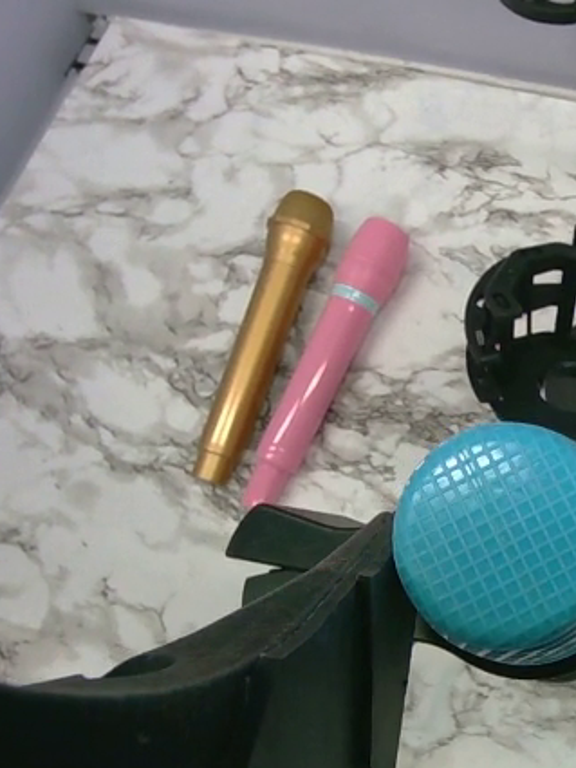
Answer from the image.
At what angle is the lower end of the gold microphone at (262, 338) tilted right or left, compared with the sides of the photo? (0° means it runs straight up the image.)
20 degrees left

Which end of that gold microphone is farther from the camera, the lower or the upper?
upper

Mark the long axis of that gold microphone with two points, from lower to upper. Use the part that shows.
(211, 483) and (313, 195)

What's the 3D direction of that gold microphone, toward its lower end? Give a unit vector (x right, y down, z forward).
[-0.31, 0.94, -0.16]

